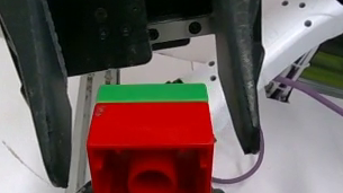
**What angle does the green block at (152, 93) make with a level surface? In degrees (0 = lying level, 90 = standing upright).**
18°

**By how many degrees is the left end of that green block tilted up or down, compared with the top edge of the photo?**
down by 1°

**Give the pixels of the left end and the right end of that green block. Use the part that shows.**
(96, 94) and (207, 92)

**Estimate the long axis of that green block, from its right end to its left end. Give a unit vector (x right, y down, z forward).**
[-1.00, 0.01, -0.02]

